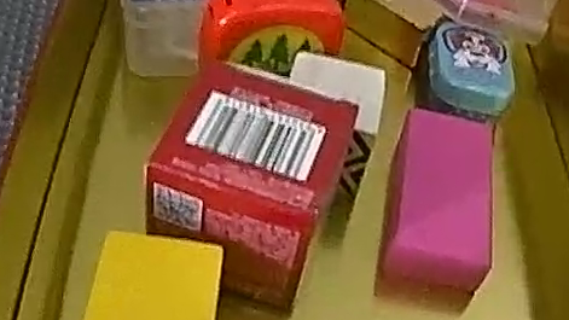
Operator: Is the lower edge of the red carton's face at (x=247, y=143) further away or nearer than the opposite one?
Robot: Nearer.
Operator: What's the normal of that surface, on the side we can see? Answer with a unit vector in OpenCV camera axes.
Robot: x=0.14, y=-0.61, z=-0.78
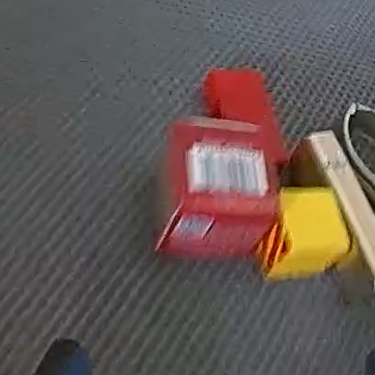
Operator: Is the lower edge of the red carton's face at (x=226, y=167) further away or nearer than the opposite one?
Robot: Nearer.
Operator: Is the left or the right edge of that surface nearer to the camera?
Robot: The left edge.
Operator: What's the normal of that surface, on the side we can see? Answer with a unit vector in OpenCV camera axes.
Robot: x=0.27, y=-0.53, z=-0.80
